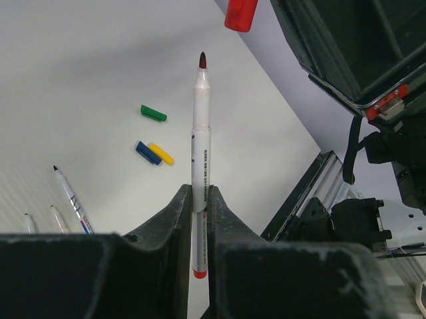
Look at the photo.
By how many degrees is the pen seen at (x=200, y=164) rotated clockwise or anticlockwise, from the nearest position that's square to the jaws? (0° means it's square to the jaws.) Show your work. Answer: Ends: upper (x=202, y=52); lower (x=198, y=278)
Axis, lower to upper (right, down, forward): (0.03, -0.94, -0.34)
Fingers: (0.01, -0.76, 0.65)
Result: 3 degrees clockwise
